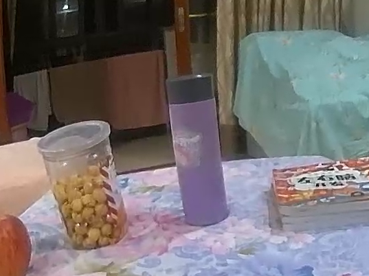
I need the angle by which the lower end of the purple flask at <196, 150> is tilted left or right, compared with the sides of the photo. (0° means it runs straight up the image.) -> right by 5°
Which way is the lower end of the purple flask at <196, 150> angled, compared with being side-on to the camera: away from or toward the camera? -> away from the camera
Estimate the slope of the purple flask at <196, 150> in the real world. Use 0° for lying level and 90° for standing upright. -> 87°
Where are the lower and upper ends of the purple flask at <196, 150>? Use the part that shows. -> <205, 225> and <191, 75>
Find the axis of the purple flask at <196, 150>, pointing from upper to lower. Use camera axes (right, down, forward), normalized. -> [0.10, 0.98, 0.17]
